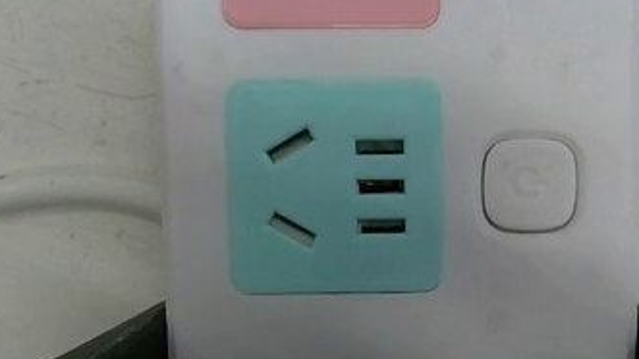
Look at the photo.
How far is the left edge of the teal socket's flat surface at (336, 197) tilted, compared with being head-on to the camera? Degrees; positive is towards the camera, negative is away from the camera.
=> -7
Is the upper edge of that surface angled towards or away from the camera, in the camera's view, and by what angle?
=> 4° towards
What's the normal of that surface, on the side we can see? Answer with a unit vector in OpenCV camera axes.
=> (-0.14, 0.04, -0.99)
